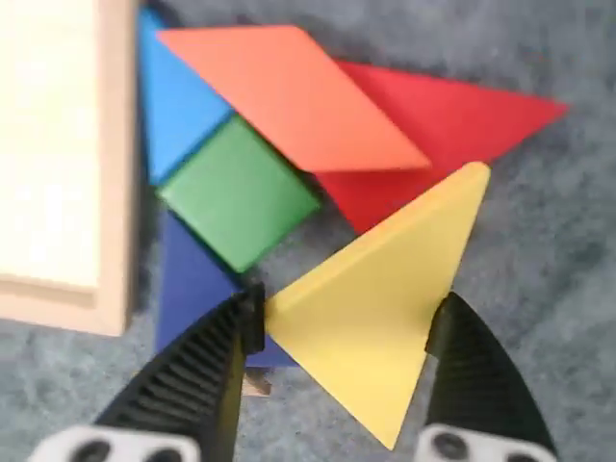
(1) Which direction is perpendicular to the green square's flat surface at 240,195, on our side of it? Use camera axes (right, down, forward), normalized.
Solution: x=-0.04, y=0.34, z=-0.94
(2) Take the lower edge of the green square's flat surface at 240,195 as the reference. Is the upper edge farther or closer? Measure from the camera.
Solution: Closer.
